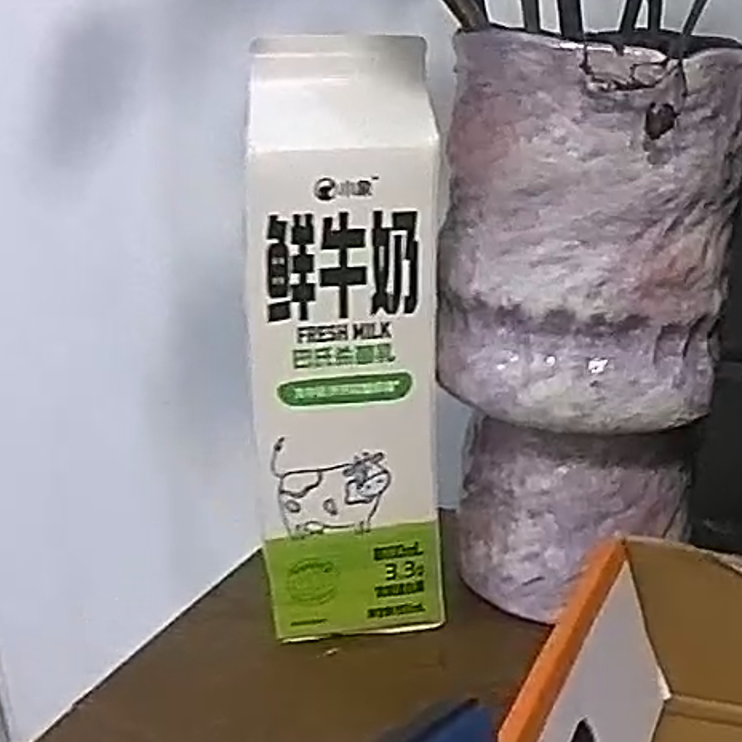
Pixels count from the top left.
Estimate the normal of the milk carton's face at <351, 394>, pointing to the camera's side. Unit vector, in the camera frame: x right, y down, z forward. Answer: x=0.12, y=0.30, z=-0.95
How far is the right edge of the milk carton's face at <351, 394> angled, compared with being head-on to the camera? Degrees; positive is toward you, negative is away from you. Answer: -6
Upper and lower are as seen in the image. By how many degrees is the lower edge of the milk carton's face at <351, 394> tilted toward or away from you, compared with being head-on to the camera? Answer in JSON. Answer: {"direction": "away", "degrees": 19}
